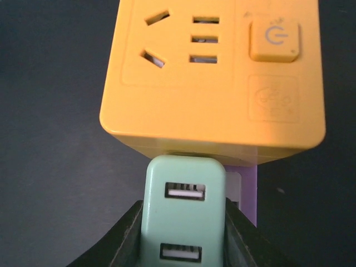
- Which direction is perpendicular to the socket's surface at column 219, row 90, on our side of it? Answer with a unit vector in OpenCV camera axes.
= [-0.04, -0.22, -0.97]
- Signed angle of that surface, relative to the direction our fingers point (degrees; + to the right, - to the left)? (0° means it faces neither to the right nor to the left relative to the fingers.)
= -2
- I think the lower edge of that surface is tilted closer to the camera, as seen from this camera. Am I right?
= yes
